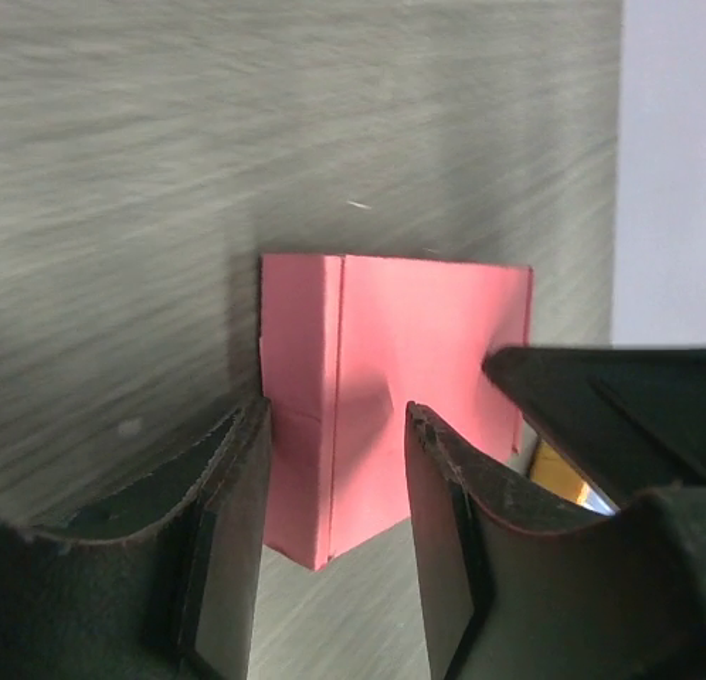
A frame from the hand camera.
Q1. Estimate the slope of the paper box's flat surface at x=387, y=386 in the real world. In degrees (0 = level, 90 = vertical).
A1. 2 degrees

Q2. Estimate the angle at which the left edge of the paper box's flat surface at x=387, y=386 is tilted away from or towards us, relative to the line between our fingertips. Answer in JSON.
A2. {"direction": "towards", "degrees": 50}

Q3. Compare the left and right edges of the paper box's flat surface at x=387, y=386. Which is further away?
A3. Right

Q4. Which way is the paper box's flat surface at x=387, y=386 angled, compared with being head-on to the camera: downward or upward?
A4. Down

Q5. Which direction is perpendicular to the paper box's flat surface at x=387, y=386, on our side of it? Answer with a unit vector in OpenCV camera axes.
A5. [0.78, 0.13, -0.61]

